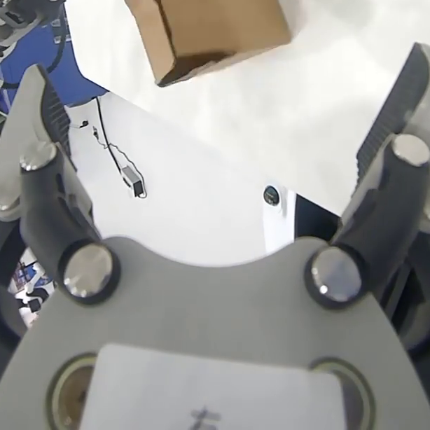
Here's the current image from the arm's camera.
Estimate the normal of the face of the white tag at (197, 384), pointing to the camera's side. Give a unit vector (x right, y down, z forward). x=0.03, y=-0.47, z=-0.88
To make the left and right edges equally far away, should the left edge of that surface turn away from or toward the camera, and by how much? 0 degrees
